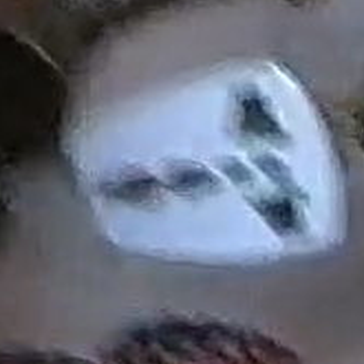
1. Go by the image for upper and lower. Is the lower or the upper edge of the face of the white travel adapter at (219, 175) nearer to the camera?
The upper edge.
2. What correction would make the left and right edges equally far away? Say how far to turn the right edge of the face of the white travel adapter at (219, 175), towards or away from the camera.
Turn it 1 deg away from the camera.
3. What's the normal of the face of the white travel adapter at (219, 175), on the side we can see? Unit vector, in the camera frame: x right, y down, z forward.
x=-0.05, y=0.52, z=-0.85
